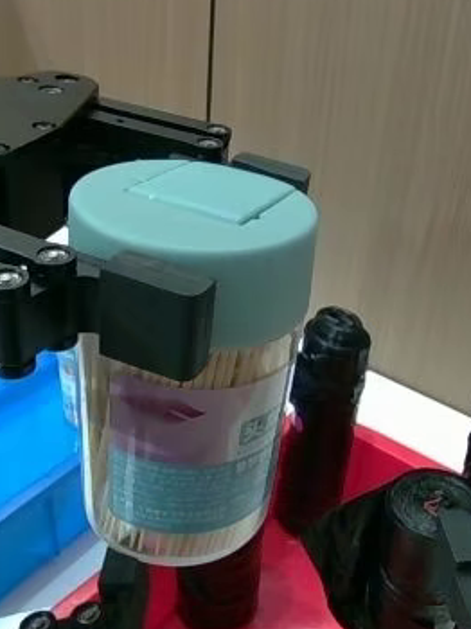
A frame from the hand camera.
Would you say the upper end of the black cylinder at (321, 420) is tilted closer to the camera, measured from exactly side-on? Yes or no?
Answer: yes
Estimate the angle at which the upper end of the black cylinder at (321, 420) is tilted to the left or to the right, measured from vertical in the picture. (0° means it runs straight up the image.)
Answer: to the right by 11 degrees
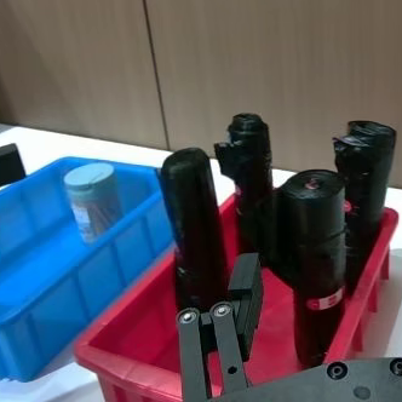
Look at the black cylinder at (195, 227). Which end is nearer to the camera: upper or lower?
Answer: the upper end
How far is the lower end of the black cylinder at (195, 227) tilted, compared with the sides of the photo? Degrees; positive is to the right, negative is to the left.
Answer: 8
